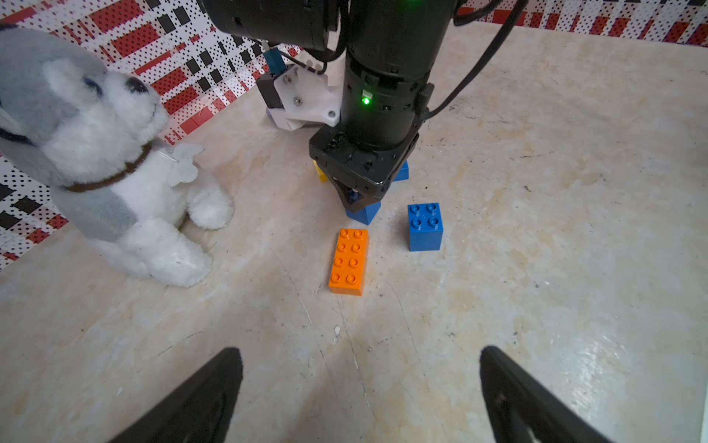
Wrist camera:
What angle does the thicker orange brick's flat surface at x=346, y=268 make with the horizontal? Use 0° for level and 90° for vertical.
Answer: 1°
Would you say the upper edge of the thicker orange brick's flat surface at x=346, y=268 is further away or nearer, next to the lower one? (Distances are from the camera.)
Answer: further away
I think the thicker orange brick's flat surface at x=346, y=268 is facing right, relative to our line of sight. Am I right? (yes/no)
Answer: no
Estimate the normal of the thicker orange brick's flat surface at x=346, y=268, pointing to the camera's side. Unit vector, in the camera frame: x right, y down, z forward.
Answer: [-0.15, -0.56, -0.82]
